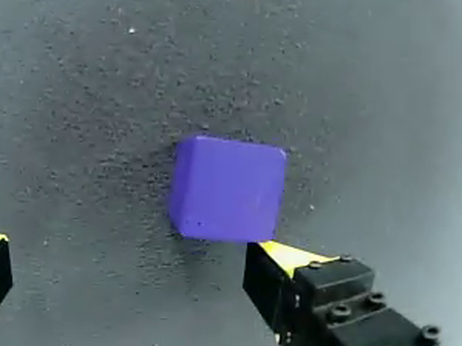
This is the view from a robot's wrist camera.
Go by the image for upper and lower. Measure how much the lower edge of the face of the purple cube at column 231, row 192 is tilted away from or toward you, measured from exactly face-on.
away from me by 6 deg

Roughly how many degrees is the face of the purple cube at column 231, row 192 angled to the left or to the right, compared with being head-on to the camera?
to the right by 20 deg

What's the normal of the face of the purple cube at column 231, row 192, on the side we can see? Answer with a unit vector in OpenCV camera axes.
[0.34, 0.03, -0.94]

